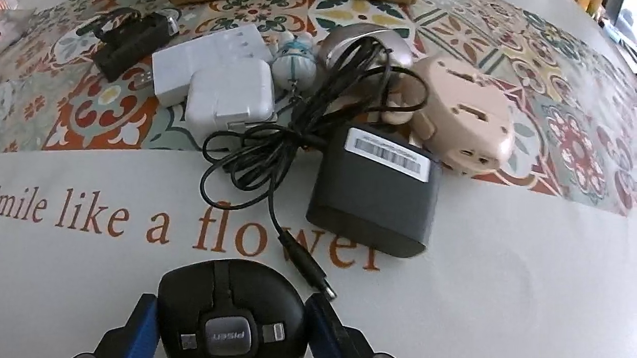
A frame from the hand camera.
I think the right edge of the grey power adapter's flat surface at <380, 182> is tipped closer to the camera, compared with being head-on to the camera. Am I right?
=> no
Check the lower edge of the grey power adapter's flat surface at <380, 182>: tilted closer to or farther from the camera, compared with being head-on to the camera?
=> closer
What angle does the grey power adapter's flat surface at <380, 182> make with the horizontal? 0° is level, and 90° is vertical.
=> 13 degrees
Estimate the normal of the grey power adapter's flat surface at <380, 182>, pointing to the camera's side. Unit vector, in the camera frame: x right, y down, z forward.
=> x=0.12, y=-0.29, z=-0.95
